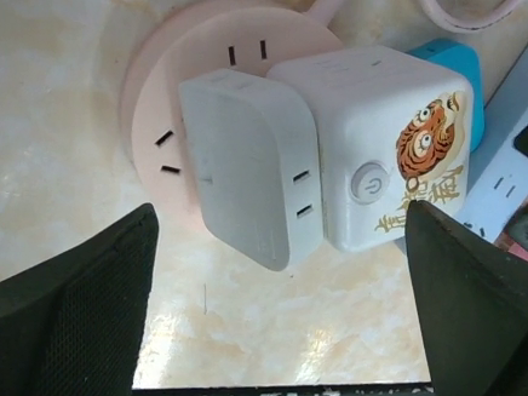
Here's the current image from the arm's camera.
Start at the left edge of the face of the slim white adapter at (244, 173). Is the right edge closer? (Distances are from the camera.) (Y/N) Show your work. Normal (right, down, forward): [-0.75, 0.38, -0.54]
Result: Y
